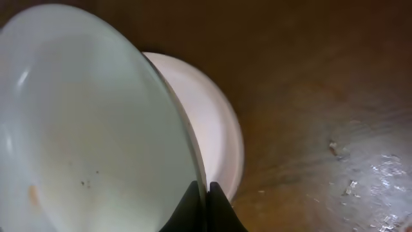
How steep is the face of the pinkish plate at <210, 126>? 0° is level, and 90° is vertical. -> 2°.
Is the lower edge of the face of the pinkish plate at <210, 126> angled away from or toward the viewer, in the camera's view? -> Away.
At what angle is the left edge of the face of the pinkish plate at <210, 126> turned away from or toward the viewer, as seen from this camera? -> Away by 6°.
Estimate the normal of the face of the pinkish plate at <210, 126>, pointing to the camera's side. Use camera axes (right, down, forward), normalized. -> [-0.12, 0.12, -0.98]
